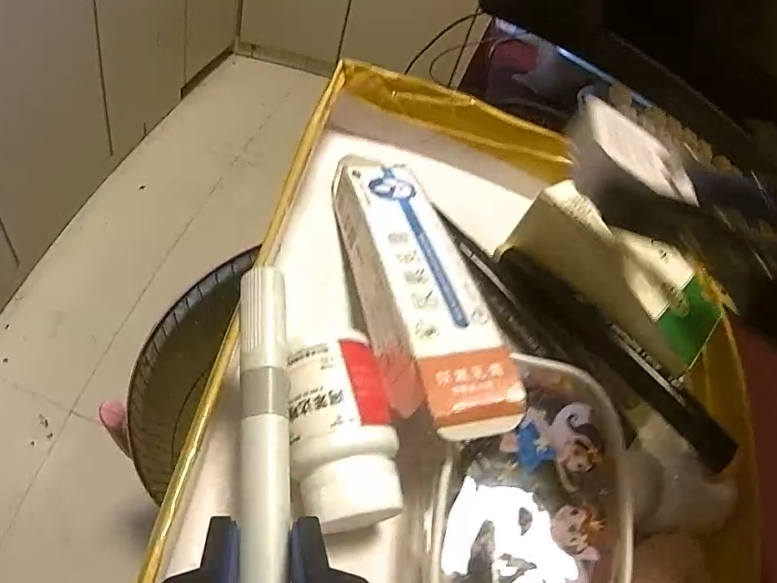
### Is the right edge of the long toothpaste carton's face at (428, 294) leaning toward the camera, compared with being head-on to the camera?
No.

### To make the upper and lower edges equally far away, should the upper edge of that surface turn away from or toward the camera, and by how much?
Turn it 47 degrees toward the camera.

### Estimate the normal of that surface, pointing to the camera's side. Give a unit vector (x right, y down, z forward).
[0.08, -0.72, -0.69]

